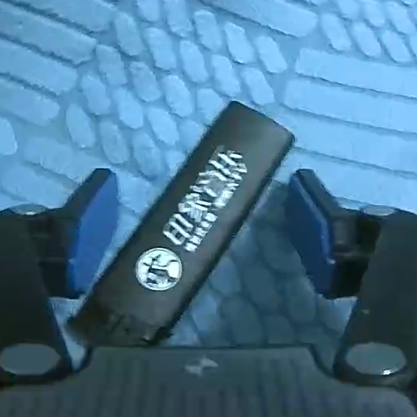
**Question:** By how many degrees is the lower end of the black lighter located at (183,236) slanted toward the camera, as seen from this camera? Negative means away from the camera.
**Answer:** 12

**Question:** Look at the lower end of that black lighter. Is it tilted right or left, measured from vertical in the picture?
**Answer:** Left

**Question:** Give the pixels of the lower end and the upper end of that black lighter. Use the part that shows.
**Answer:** (100,354) and (265,115)

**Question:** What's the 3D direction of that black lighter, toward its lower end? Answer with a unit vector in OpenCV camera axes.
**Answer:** [-0.53, 0.80, -0.26]

